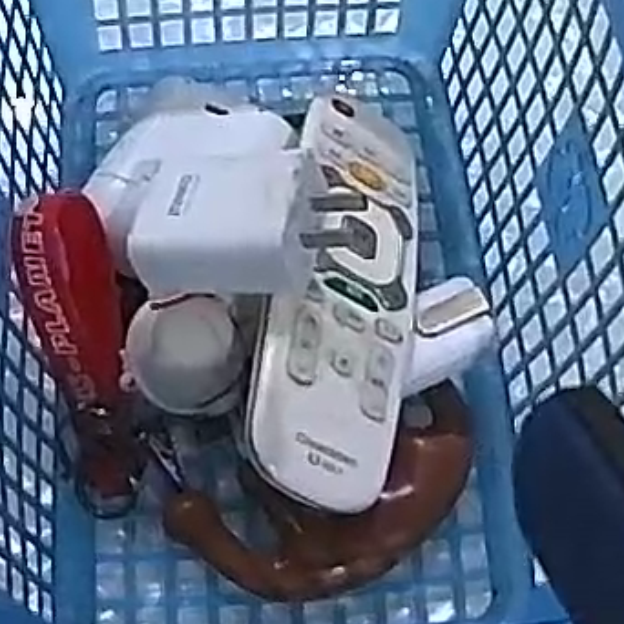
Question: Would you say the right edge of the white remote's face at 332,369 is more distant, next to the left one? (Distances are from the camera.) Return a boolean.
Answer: true

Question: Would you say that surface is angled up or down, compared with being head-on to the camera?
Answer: up

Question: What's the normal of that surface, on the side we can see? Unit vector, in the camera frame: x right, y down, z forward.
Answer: x=0.56, y=-0.40, z=-0.73

